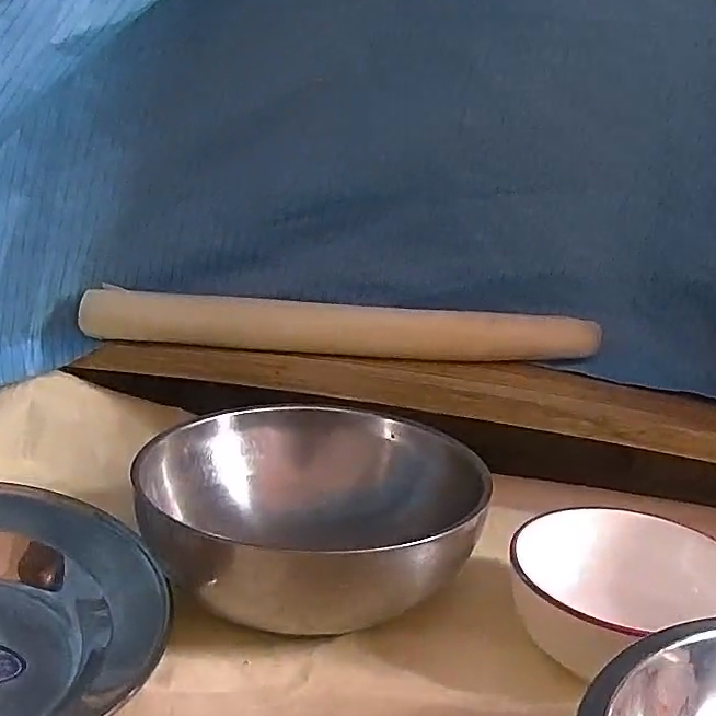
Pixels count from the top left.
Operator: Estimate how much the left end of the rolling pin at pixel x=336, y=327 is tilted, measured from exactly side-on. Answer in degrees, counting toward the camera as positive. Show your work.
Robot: Ends: left x=77, y=321; right x=598, y=353
Axis, right to left (right, down, forward): (-1.00, -0.09, 0.01)
Result: -3
